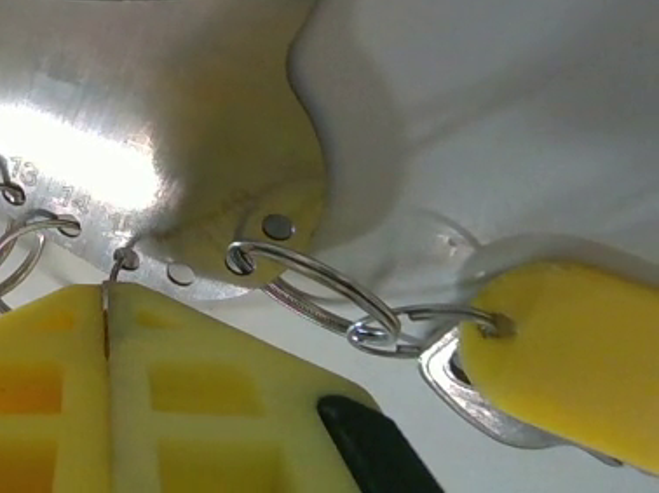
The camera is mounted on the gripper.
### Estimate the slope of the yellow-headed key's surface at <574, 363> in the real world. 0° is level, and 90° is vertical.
21°.

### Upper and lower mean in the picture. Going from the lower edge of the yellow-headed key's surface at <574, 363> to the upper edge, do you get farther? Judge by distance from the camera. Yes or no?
No.

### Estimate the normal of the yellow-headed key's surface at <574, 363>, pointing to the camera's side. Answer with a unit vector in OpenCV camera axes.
[-0.18, 0.25, -0.95]

